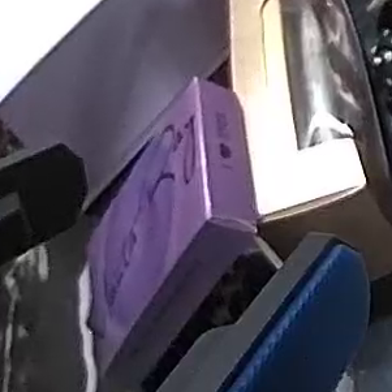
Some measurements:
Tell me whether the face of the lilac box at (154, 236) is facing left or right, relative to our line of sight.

Left

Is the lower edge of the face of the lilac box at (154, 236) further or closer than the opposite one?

Closer

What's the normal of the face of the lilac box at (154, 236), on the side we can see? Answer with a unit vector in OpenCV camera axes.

x=-0.88, y=-0.23, z=-0.41

